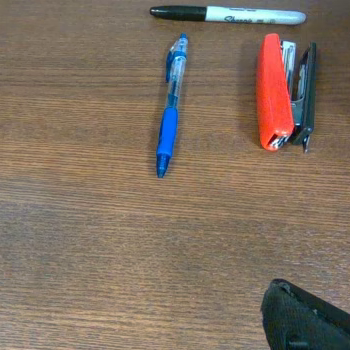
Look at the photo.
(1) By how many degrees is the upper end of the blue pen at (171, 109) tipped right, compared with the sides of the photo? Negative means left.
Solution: 7
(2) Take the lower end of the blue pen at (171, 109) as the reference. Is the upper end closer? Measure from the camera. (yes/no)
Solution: no
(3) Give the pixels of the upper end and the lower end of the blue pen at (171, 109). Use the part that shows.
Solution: (180, 33) and (161, 177)
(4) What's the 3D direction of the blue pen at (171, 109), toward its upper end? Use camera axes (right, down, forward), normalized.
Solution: x=0.09, y=-0.85, z=0.52
